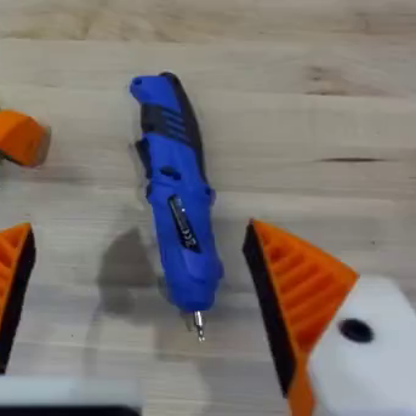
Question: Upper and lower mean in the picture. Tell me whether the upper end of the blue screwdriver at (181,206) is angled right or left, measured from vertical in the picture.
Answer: Left

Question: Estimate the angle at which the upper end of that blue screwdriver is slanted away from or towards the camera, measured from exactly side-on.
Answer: 8° away

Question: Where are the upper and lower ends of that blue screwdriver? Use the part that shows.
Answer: (161,72) and (201,340)

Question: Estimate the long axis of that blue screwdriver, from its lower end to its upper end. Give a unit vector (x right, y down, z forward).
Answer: (-0.15, -0.98, 0.12)

